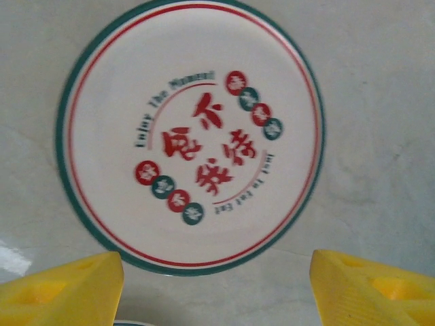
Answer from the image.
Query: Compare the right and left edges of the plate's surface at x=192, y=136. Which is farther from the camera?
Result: the right edge
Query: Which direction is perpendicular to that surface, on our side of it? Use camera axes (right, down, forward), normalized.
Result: x=0.34, y=0.18, z=-0.92
